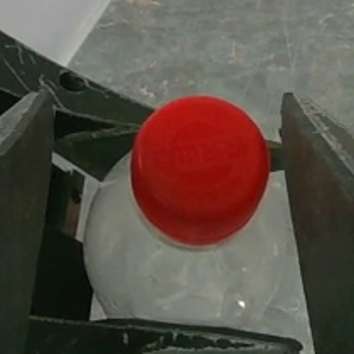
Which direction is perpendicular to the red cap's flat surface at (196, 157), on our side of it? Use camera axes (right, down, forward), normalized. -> x=-0.02, y=-0.25, z=-0.97
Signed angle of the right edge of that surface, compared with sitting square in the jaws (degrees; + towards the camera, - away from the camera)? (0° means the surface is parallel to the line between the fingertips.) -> 1
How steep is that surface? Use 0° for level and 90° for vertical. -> 27°
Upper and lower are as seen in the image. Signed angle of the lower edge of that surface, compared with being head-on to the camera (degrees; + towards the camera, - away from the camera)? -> 16
